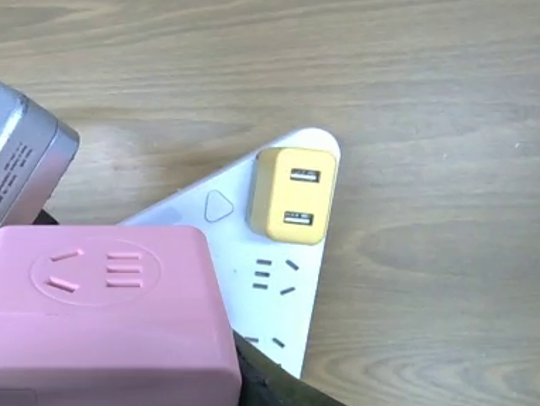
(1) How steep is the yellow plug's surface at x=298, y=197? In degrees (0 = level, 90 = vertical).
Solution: 11°
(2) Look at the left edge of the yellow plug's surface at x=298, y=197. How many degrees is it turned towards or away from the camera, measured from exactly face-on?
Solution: 6° towards
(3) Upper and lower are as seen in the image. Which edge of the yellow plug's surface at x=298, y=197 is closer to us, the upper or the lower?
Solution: Upper
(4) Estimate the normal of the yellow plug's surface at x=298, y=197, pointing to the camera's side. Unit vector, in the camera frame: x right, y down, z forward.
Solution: [0.05, 0.18, -0.98]
